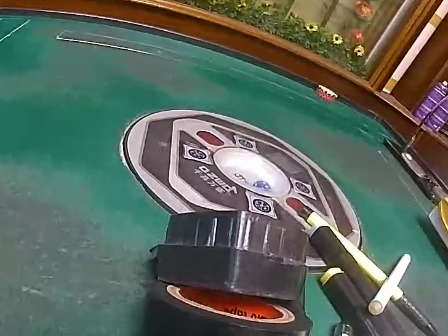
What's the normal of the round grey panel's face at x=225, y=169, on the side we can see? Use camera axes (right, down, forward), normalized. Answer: (0.38, -0.81, -0.45)
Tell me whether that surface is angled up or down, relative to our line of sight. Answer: up
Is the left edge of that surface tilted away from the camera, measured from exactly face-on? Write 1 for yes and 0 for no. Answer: 0
